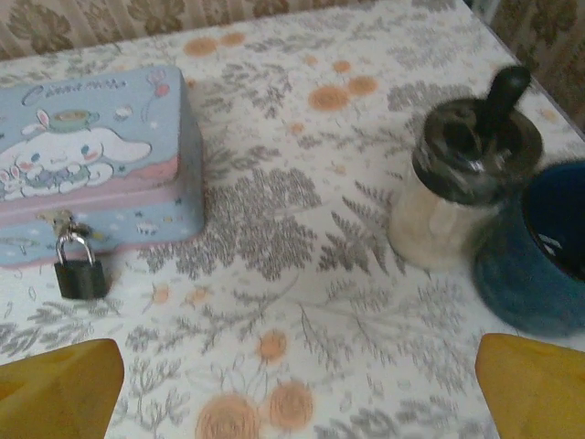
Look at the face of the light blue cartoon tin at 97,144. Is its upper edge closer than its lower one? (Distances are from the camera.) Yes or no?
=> No.
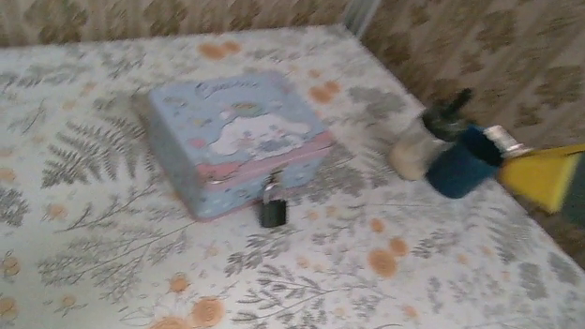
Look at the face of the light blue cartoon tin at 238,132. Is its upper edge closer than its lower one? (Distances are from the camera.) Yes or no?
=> No.
